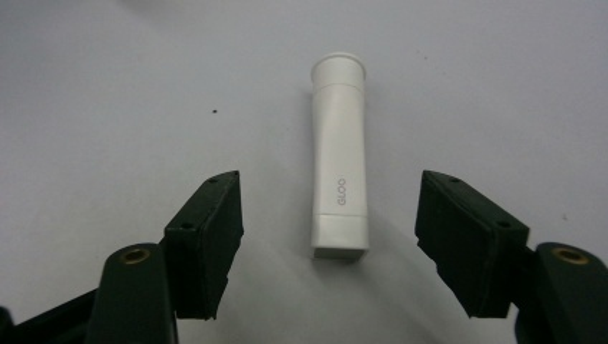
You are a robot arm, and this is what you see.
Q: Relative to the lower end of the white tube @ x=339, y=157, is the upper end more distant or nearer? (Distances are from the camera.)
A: more distant
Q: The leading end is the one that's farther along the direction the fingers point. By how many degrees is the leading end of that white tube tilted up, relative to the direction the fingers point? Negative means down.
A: 44
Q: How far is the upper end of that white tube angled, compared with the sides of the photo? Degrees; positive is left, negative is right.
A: 1
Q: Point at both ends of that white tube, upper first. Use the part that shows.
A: x=337, y=53 and x=340, y=258
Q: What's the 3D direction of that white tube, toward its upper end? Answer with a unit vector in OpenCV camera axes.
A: (0.04, -0.89, 0.46)
